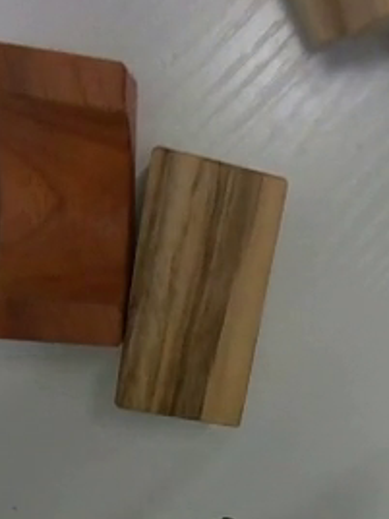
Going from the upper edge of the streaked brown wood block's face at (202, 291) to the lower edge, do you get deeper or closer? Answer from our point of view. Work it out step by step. Normal (right, down, forward): [-0.01, 0.12, -0.99]
Result: deeper
